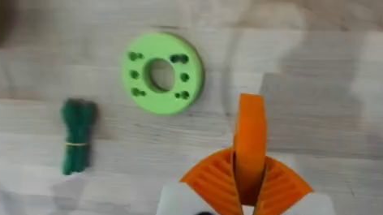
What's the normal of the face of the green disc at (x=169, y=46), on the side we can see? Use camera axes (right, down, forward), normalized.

x=-0.28, y=0.21, z=-0.94

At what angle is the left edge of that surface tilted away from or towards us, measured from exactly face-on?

20 degrees away.

